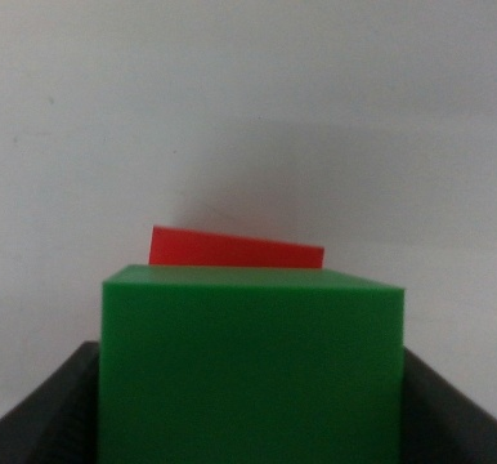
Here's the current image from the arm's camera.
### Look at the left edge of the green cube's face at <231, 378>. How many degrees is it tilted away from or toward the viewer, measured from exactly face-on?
toward by 6 degrees

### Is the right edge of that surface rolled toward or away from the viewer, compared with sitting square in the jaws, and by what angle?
away by 4 degrees

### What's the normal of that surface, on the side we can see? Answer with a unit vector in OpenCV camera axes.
x=0.14, y=-0.10, z=-0.99

